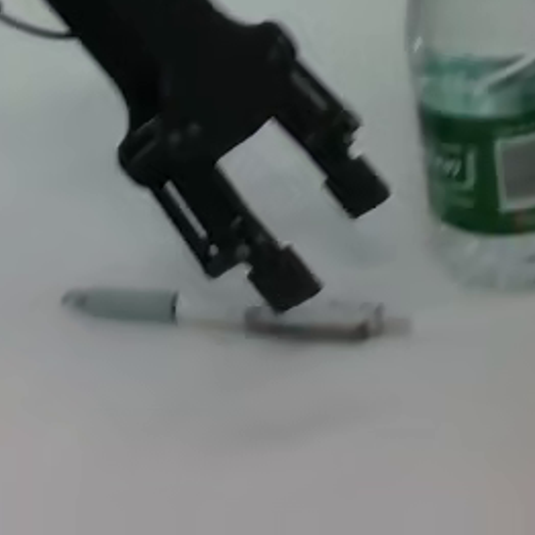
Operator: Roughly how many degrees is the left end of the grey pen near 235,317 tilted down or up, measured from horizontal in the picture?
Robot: Up by 5°
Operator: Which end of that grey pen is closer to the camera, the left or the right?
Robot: The right end
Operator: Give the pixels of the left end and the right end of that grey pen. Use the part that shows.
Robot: 63,300 and 409,334
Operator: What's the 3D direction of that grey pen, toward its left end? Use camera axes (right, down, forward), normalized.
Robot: (-0.93, -0.07, 0.35)
